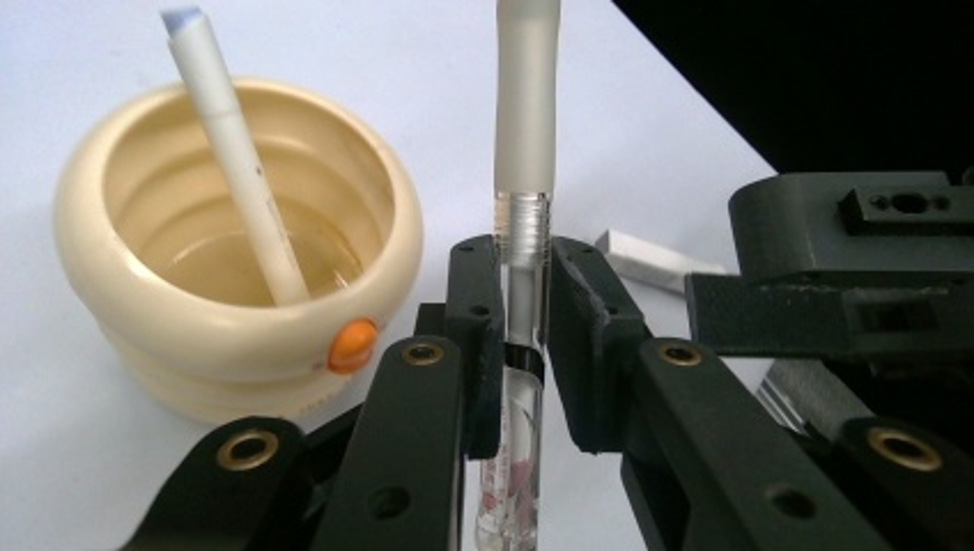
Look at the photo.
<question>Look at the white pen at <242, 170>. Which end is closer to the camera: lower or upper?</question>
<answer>Upper</answer>
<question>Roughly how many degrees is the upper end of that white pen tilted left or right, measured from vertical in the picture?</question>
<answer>22° left</answer>
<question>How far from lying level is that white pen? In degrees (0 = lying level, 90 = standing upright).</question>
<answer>50°</answer>
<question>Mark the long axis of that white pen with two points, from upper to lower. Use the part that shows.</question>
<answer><177, 10> and <295, 303></answer>
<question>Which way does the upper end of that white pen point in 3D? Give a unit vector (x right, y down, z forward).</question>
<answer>x=-0.11, y=-0.82, z=-0.56</answer>
